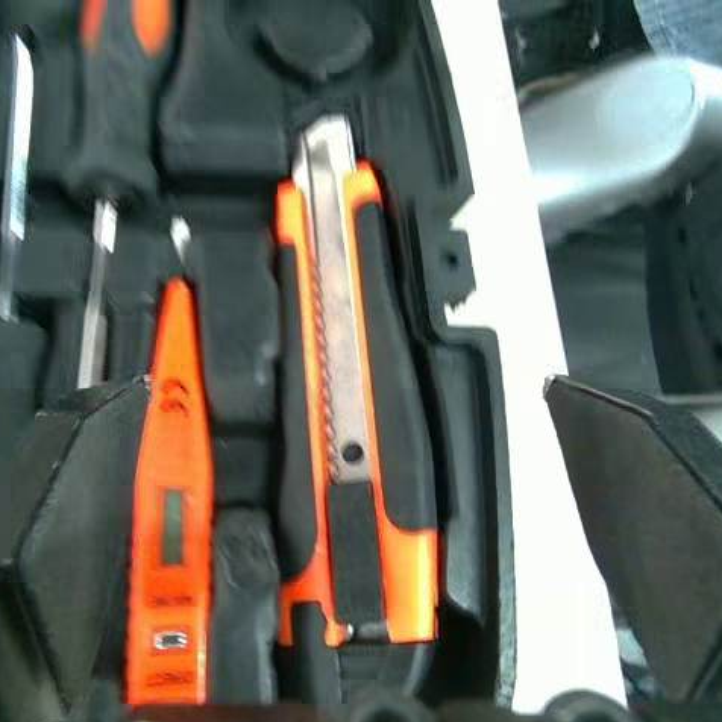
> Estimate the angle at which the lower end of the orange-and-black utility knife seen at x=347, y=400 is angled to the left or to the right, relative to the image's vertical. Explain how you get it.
Ends: lower x=378, y=699; upper x=317, y=118
Result: Right by 6°
